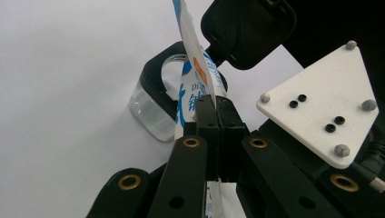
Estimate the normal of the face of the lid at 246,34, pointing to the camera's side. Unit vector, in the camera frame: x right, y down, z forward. x=-0.45, y=0.48, z=-0.76
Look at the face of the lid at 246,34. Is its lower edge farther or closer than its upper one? farther
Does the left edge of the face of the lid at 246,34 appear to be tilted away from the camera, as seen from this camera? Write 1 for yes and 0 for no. 1
